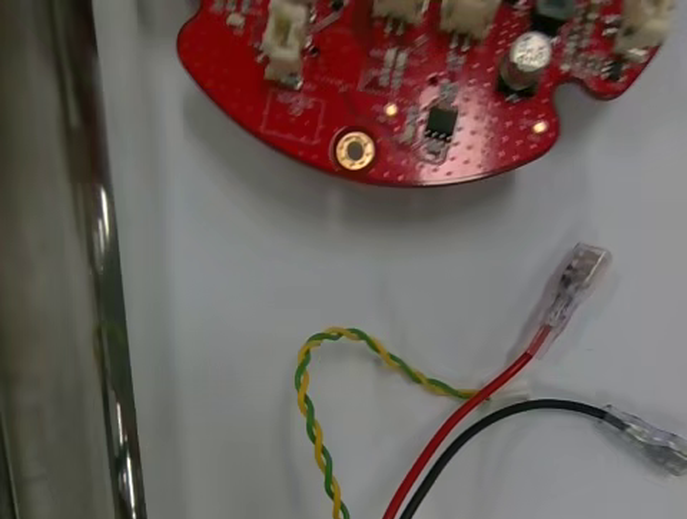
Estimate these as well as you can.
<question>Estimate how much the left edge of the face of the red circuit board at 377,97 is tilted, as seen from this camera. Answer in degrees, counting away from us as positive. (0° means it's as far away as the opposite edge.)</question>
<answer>-4</answer>
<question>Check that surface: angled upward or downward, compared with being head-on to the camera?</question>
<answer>up</answer>
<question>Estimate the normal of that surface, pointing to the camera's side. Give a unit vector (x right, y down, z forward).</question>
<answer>[0.01, -0.18, -0.98]</answer>
